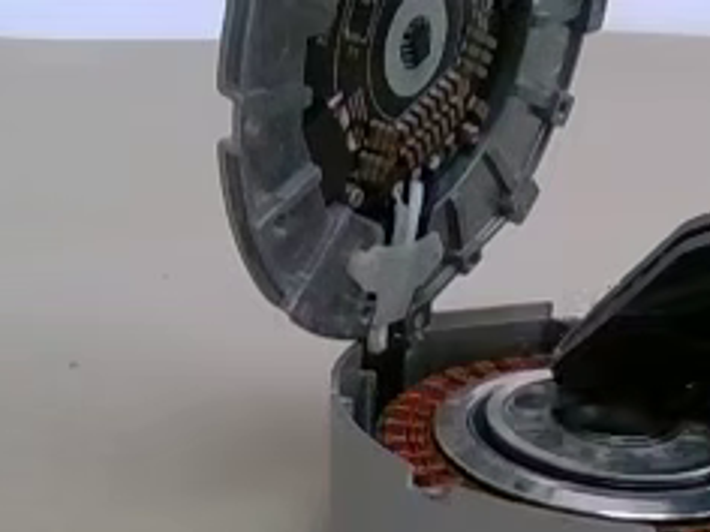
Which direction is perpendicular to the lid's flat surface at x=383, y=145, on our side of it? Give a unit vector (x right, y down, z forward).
(0.67, 0.29, -0.68)
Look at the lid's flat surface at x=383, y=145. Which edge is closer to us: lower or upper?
The upper edge.
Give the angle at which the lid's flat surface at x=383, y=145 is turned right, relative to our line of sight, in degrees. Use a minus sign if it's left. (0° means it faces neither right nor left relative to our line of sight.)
45
